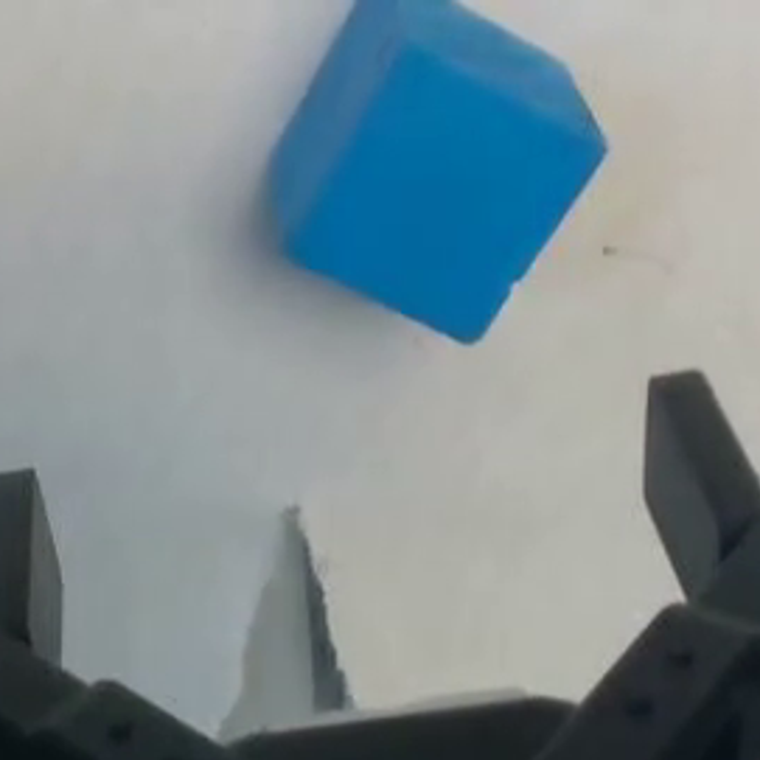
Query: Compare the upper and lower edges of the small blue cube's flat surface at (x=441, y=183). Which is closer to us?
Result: The upper edge.
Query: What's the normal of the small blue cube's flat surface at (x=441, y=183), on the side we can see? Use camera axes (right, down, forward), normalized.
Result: x=0.08, y=0.49, z=-0.87
